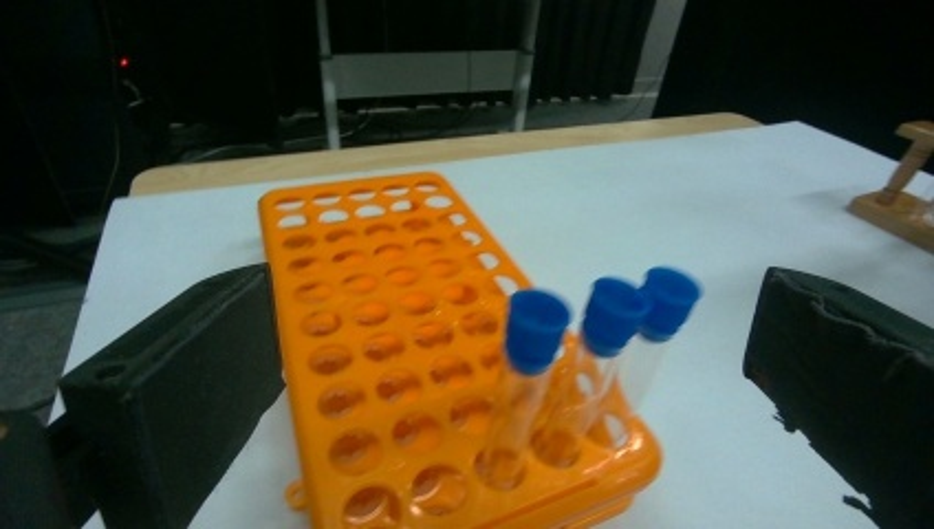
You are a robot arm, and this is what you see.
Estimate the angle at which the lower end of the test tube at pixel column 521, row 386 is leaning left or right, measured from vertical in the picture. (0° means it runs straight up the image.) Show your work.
Ends: lower column 495, row 488; upper column 546, row 292
Result: 14° left.
